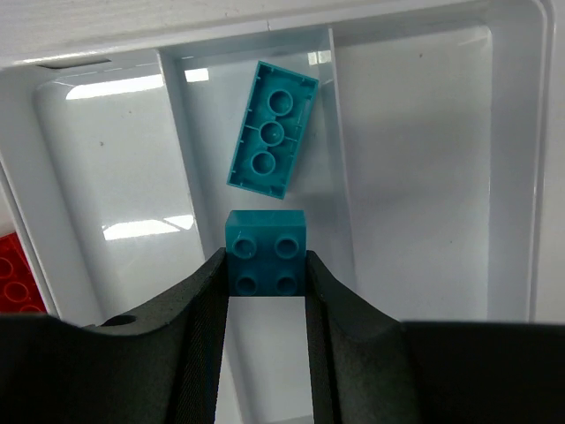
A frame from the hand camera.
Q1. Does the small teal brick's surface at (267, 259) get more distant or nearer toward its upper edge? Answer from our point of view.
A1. Nearer.

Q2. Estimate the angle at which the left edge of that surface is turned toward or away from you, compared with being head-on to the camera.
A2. 0 deg.

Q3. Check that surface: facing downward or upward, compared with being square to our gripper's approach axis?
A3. Up.

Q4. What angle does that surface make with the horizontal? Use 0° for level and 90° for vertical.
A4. 4 deg.

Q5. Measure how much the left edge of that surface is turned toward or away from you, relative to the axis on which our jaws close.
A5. Toward by 3 deg.

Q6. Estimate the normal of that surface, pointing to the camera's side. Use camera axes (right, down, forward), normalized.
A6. x=0.04, y=0.20, z=-0.98

